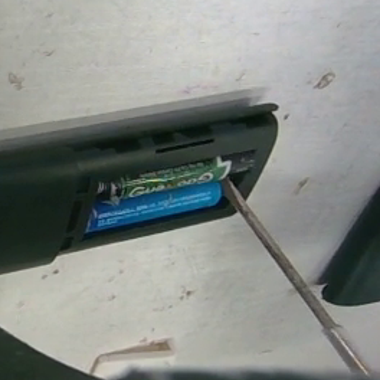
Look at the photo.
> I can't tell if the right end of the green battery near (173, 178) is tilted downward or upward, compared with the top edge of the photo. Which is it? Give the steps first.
Ends: right (256, 160); left (98, 194)
Result: Upward
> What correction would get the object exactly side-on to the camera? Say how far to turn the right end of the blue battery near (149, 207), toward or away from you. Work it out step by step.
Ends: right (222, 192); left (82, 221)
Axis, left to right (right, down, forward): (0.74, -0.18, 0.65)
Result: Turn it toward me by 38 deg
